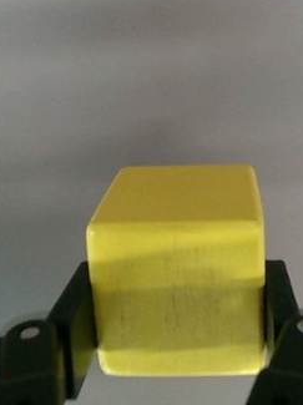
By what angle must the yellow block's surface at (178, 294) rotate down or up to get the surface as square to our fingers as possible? Turn it 3° up.
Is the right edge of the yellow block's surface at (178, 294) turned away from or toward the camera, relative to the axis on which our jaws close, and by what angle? 1° toward the camera.
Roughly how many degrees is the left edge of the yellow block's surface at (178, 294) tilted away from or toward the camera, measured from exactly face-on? 5° away from the camera.
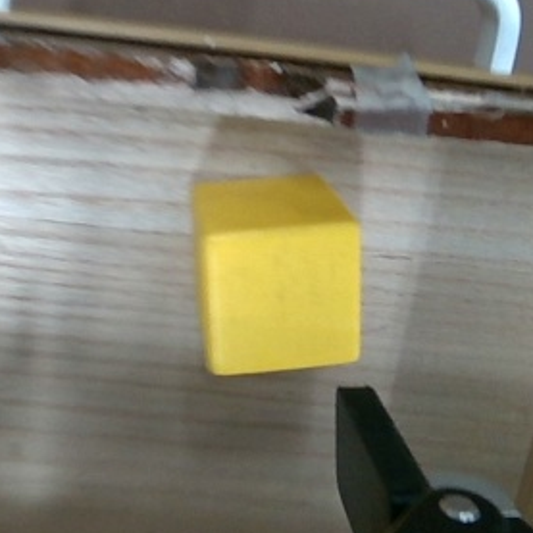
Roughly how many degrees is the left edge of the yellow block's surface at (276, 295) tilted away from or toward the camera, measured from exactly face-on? 11° toward the camera.
